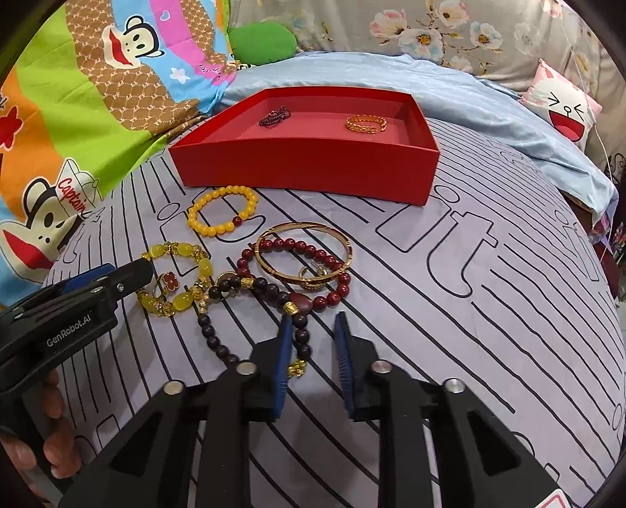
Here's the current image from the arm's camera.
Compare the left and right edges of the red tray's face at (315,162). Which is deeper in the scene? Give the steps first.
Normal (right, down, forward): (-0.24, 0.77, -0.59)
Result: The left edge
